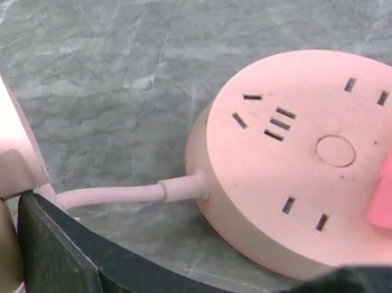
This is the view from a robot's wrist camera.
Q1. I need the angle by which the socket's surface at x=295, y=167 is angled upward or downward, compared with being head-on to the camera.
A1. Up by 23 degrees.

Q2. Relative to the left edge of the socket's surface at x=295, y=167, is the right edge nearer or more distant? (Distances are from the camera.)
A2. More distant.

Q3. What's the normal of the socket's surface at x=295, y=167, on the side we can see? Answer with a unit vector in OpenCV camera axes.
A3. (0.14, -0.40, -0.90)

